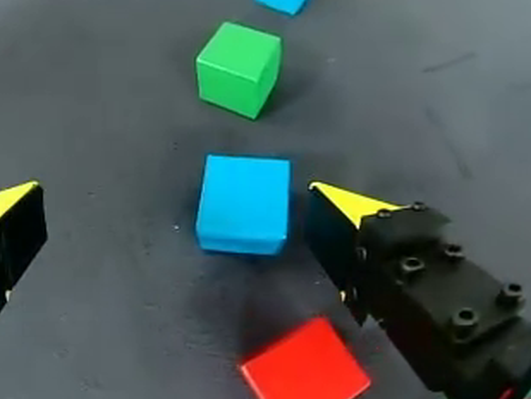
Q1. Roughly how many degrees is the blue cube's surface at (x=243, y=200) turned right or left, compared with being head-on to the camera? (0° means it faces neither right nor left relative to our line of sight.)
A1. 1 degree right

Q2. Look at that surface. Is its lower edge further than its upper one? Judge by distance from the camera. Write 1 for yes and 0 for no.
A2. 0

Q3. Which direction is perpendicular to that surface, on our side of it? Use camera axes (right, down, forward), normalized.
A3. (0.08, -0.32, -0.94)

